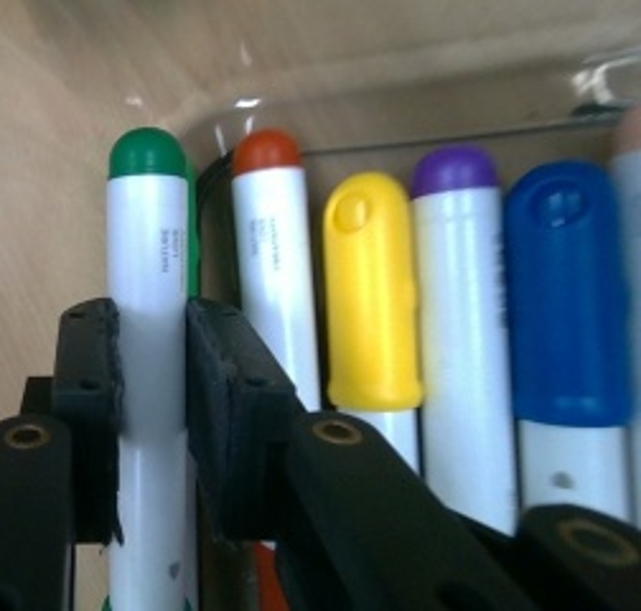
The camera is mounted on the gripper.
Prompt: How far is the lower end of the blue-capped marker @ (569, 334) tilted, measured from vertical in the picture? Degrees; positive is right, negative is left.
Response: 4

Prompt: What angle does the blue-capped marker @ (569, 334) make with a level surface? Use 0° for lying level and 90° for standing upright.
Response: 2 deg

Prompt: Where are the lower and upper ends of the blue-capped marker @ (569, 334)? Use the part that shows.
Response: (582, 514) and (559, 162)

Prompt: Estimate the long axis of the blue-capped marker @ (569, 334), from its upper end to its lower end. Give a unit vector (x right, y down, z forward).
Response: [0.05, 1.00, -0.01]

